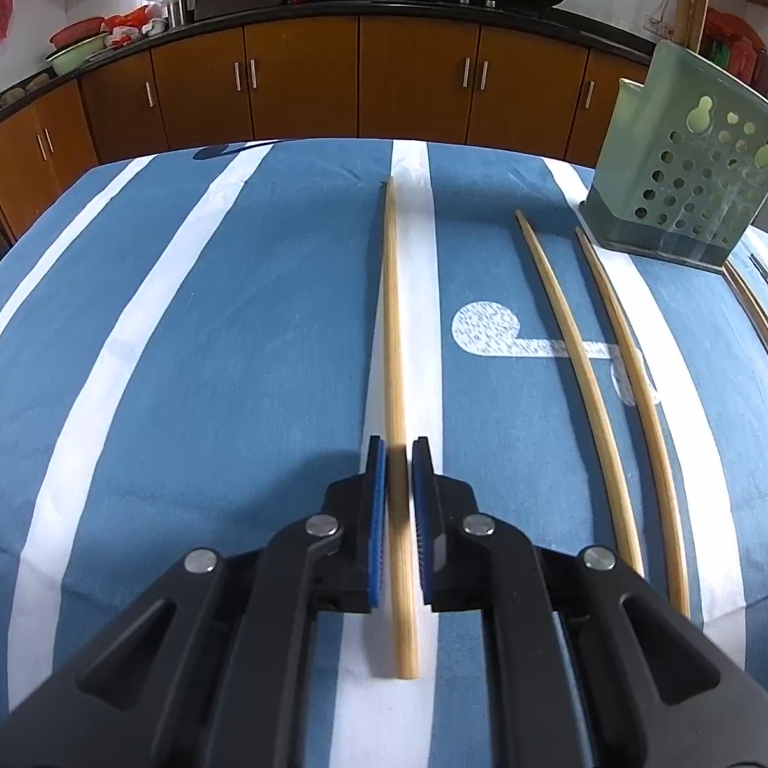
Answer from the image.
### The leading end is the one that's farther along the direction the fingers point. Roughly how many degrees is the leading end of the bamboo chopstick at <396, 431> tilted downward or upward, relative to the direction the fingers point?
36° up.

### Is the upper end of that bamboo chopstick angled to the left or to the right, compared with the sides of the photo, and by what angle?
2° left.

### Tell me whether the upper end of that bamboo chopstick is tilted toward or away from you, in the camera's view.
Away.

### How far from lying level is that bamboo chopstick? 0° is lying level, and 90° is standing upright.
0°.

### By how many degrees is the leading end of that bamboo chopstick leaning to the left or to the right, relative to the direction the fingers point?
2° left.

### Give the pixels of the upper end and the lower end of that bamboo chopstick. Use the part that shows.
<387, 178> and <405, 679>

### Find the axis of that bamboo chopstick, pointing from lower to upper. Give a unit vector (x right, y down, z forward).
[-0.01, -0.82, 0.57]

